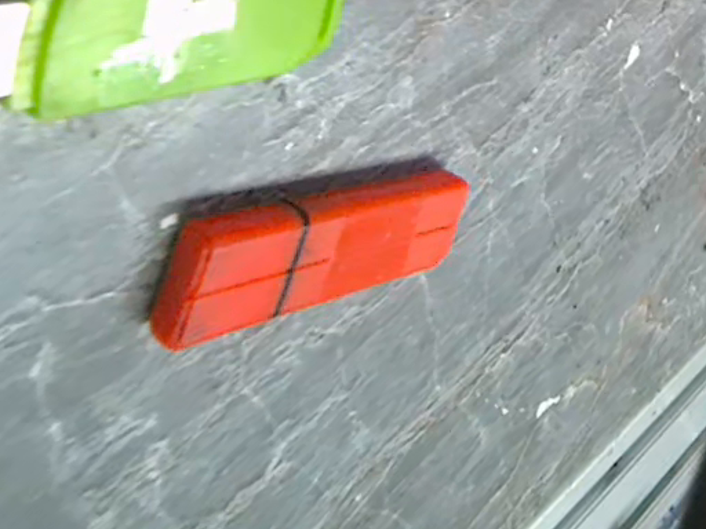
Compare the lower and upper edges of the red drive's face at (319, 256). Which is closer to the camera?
the upper edge
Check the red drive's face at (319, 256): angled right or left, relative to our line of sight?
right
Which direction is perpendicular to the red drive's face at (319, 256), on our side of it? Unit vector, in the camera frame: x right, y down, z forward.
[0.63, 0.46, -0.62]
